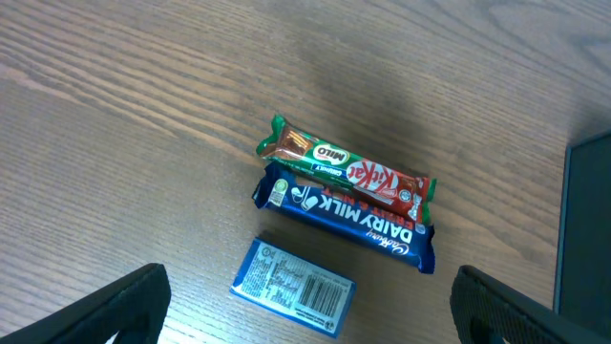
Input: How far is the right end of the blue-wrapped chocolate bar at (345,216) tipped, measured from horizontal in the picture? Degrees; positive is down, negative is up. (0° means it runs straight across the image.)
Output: 22
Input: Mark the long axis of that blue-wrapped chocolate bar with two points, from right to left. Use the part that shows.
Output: (439,254) and (259,181)
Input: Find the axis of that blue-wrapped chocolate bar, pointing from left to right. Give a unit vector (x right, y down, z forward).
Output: x=0.93, y=0.38, z=0.00
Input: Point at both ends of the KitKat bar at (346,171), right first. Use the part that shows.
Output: (434,210) and (262,135)
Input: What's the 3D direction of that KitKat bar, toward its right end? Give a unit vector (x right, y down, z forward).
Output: x=0.92, y=0.40, z=-0.01
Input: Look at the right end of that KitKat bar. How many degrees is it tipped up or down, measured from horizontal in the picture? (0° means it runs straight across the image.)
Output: 24 degrees down.
